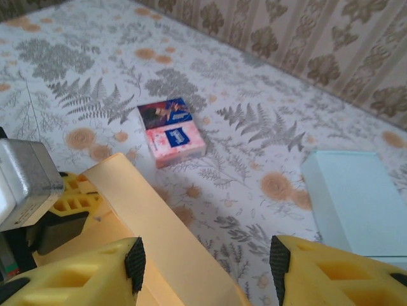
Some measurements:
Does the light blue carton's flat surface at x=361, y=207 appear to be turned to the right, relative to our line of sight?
Yep
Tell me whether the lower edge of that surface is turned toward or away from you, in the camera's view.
Toward
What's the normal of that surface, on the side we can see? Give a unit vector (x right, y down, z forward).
(0.12, -0.60, -0.79)
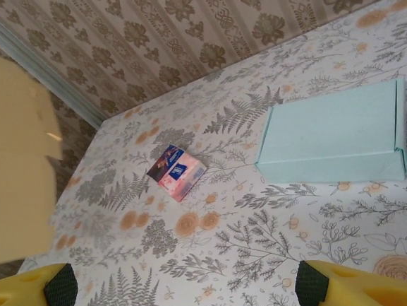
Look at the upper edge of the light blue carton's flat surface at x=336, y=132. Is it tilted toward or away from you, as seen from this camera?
Away
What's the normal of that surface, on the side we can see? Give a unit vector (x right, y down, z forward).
(-0.55, -0.60, -0.58)
